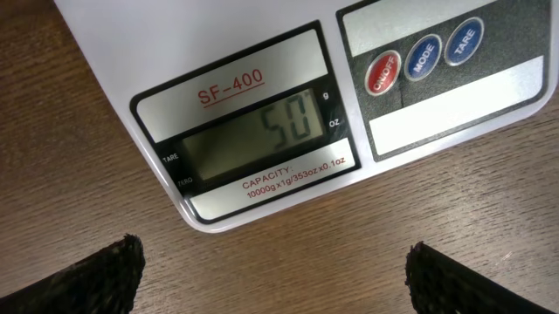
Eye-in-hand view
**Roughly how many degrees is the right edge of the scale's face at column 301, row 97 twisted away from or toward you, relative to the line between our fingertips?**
5 degrees away

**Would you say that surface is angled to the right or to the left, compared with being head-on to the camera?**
Right

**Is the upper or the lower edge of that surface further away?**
Lower

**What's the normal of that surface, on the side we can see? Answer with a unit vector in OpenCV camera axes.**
x=0.08, y=0.38, z=-0.92

